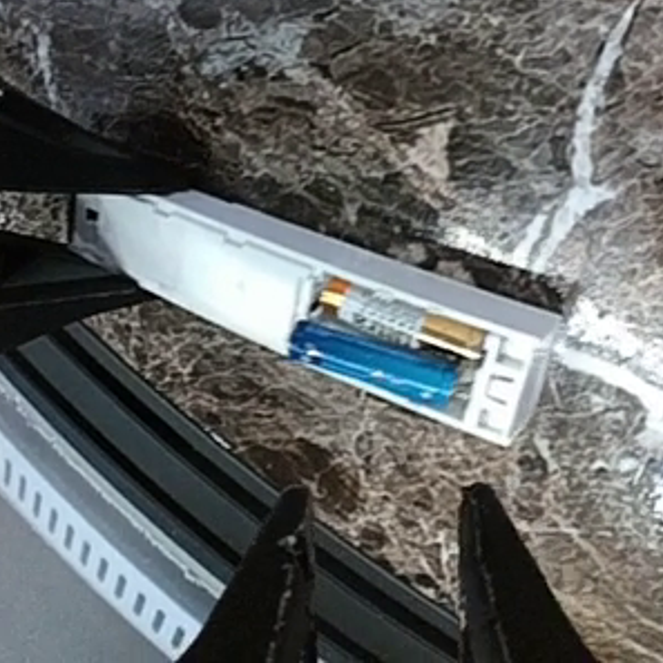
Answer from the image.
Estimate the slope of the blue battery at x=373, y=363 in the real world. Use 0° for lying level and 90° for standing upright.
5°

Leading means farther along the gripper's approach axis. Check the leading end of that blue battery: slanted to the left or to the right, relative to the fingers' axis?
left

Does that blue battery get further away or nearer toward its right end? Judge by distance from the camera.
nearer

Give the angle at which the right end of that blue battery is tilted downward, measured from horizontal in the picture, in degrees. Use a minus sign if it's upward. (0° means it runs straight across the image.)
19

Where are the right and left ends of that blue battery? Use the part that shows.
x=455, y=390 and x=291, y=334

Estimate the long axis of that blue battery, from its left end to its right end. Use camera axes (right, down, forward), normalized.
x=0.89, y=0.31, z=-0.34

